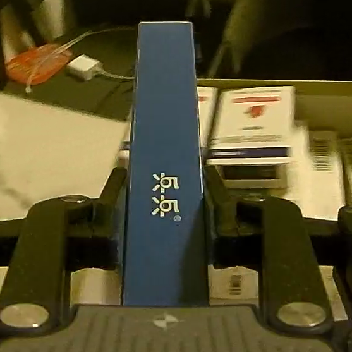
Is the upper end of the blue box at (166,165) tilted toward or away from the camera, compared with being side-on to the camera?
away
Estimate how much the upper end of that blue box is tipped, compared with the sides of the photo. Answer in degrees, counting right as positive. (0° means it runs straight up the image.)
0
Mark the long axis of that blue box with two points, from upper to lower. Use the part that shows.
(166,22) and (166,306)
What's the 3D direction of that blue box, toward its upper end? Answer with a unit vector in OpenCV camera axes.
x=-0.01, y=-0.84, z=0.55
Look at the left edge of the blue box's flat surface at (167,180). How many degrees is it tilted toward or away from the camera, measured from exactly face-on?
away by 1 deg
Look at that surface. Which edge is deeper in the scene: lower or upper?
upper
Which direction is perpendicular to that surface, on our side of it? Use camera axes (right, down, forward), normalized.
x=0.00, y=-0.55, z=-0.84
